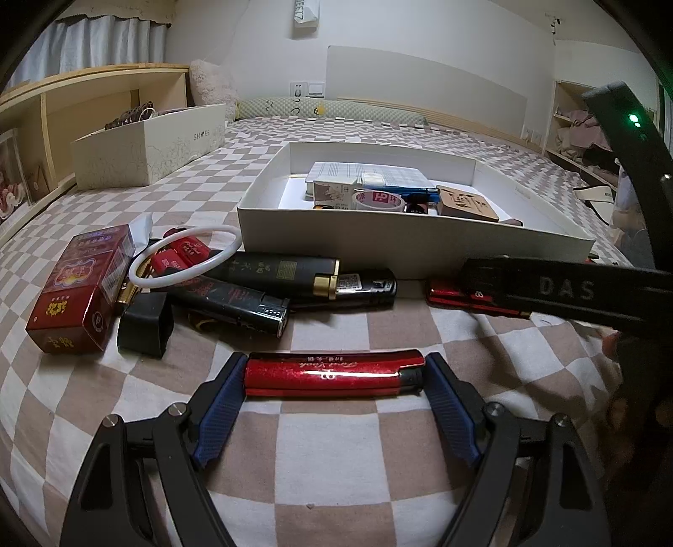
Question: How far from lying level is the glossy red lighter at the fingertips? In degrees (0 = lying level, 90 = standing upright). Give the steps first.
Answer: Ends: right x=424, y=374; left x=244, y=372
Axis, left to right (right, down, forward): [1.00, 0.03, 0.05]
Up: [0.08, -0.81, -0.59]
Result: 2 degrees

